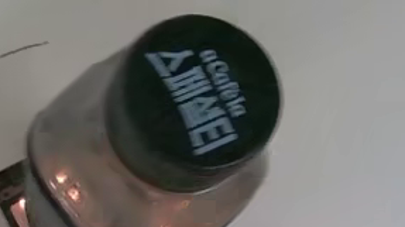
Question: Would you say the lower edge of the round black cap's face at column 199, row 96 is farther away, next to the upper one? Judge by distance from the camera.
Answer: no

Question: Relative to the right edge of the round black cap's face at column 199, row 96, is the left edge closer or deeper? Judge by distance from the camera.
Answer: closer

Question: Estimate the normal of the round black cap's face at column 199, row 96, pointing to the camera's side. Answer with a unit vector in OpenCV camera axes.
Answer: [0.29, -0.42, -0.86]

